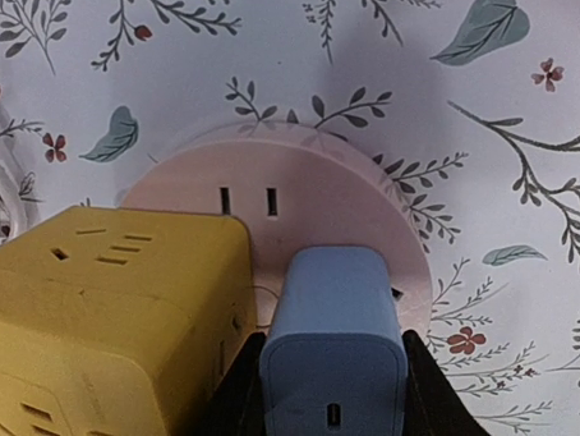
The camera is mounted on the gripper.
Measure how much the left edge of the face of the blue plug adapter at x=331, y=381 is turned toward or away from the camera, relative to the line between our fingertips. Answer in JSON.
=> {"direction": "away", "degrees": 2}
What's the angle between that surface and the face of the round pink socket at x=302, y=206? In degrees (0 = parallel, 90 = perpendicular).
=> 5°
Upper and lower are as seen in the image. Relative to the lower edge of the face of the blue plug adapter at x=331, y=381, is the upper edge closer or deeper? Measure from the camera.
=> closer
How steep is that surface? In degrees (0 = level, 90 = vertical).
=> 4°
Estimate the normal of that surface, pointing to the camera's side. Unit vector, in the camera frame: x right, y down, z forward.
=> (-0.12, 0.29, -0.95)
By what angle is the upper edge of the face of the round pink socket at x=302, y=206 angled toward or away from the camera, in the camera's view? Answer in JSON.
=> {"direction": "toward", "degrees": 20}
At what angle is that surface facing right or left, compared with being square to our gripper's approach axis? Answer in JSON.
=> {"direction": "left", "degrees": 5}
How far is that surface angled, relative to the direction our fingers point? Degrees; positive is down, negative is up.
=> -16
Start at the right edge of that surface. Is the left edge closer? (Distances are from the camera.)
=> no
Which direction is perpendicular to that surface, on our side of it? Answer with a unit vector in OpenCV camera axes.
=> (-0.16, 0.36, -0.92)
